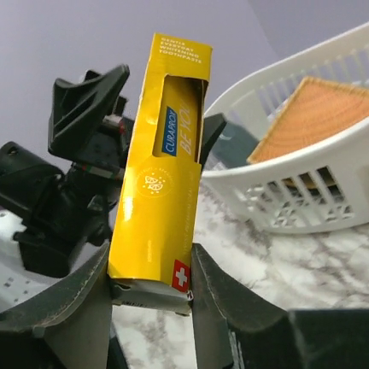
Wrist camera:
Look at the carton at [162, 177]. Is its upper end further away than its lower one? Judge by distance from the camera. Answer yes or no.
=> yes
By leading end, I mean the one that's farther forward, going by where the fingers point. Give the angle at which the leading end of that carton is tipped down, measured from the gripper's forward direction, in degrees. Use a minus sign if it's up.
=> -10
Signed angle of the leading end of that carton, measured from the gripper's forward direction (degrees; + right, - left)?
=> 7
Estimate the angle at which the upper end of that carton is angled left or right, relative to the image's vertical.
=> 8 degrees right
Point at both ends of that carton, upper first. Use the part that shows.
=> [181, 36] and [143, 310]
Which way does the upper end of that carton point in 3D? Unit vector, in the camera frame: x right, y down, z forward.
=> [0.08, -0.83, 0.55]
